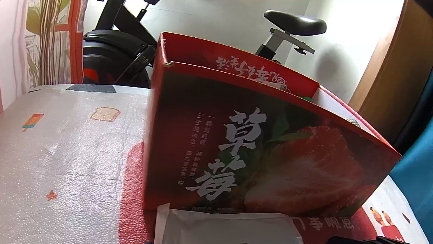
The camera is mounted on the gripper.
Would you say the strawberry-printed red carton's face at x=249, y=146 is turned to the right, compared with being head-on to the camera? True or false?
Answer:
True
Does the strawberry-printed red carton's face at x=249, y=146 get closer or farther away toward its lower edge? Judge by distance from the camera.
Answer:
Farther away
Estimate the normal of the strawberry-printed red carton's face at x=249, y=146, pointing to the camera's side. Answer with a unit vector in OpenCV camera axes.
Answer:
(0.21, 0.48, -0.85)
